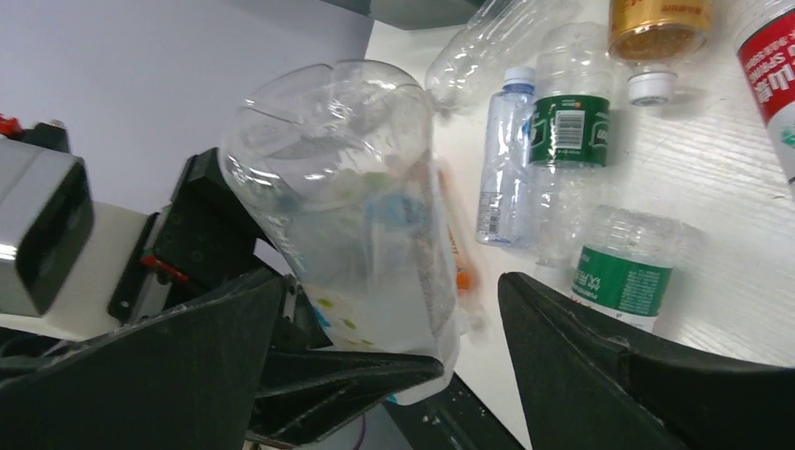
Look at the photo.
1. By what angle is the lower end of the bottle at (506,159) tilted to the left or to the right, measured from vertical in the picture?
5° to the left
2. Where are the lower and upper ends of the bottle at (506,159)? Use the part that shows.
(499,246) and (513,67)
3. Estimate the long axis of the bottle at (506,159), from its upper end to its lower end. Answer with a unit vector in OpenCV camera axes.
x=-0.10, y=0.99, z=-0.05
